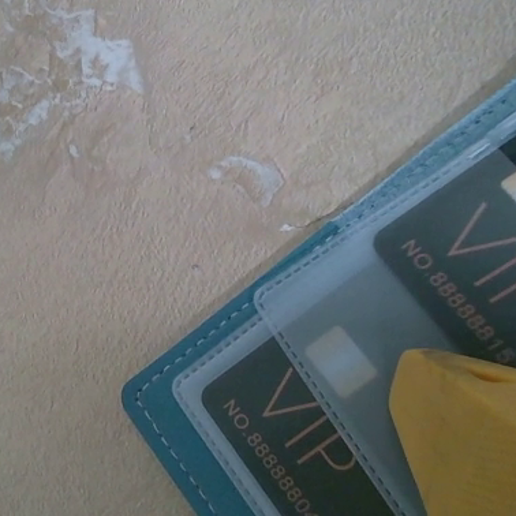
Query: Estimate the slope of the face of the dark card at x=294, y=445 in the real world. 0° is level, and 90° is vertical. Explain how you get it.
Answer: Normal (right, down, forward): [-0.10, -0.01, -0.99]
Up: [-0.05, 0.03, -1.00]
Result: 4°
